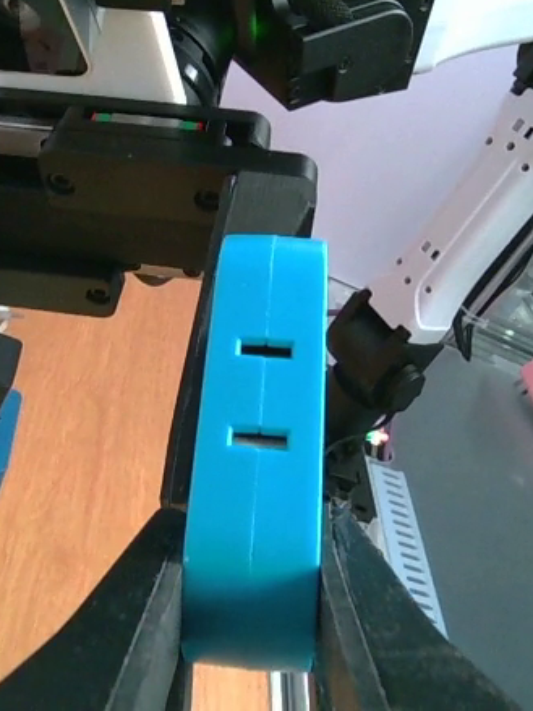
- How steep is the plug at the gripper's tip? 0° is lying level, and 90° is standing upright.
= 28°
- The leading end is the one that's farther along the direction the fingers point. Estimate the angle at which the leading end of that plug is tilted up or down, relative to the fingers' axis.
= up by 38°
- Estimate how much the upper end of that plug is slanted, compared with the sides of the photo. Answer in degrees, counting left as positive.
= -5
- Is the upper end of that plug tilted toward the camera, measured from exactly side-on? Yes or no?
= no
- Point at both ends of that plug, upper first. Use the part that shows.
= (x=276, y=236) and (x=242, y=667)
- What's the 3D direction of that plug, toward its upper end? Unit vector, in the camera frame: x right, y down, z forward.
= [0.07, -0.92, 0.39]
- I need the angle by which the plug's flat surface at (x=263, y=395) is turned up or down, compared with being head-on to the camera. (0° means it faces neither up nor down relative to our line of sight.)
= up by 21°
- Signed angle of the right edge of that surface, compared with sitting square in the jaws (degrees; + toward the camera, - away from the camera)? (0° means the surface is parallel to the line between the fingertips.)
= 0
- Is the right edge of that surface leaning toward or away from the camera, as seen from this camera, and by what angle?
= away by 2°
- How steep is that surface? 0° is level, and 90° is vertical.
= 37°
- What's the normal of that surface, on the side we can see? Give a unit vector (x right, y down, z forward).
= [0.03, -0.41, -0.91]
